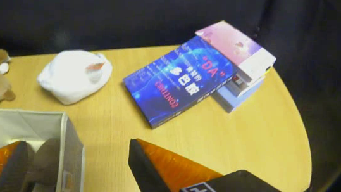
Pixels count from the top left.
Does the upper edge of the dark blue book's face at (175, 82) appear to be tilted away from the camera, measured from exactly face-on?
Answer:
yes
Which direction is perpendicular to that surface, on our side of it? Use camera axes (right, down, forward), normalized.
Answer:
x=-0.05, y=-0.49, z=-0.87
